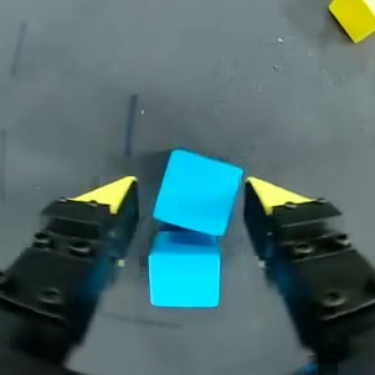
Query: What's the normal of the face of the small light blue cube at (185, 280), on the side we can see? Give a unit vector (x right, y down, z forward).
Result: x=0.00, y=0.14, z=-0.99
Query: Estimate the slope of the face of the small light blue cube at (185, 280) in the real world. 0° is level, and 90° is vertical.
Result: 2°
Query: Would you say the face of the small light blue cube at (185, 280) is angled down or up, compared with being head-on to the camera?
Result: down
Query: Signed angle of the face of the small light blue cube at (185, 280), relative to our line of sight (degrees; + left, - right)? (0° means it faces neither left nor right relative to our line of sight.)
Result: 0
